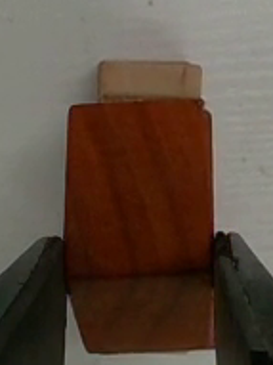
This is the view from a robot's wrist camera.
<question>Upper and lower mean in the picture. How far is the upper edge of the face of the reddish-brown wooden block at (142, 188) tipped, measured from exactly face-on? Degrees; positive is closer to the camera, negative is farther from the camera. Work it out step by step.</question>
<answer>Normal (right, down, forward): x=-0.06, y=-0.28, z=-0.96
Result: -16</answer>
